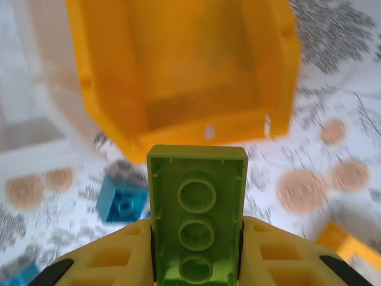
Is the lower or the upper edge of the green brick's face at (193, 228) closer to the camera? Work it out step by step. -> Normal (right, down, forward): [-0.07, 0.20, -0.98]
Result: upper
